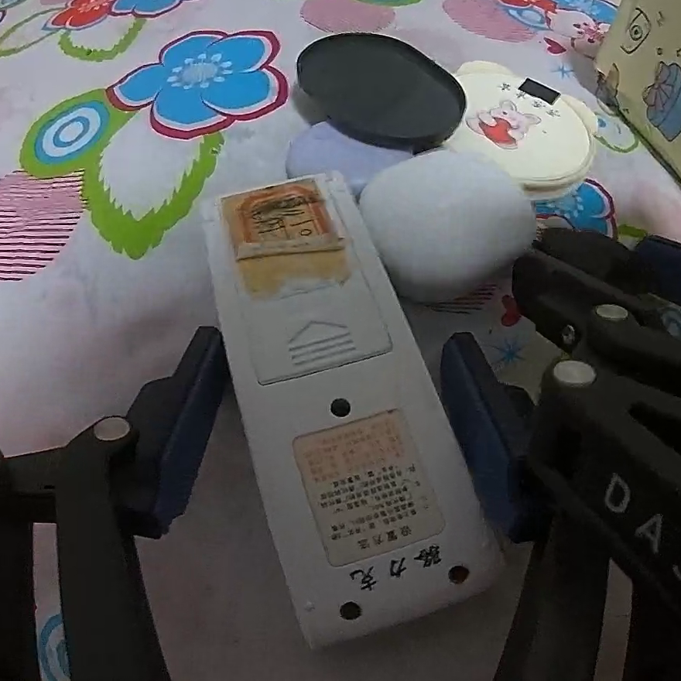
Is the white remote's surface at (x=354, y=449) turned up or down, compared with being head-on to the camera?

Up

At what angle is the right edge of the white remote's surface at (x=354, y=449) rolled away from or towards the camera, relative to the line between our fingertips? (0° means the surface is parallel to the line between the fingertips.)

Towards by 1 degree

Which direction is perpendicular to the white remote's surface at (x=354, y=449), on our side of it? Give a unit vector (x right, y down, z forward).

(0.01, -0.40, -0.92)

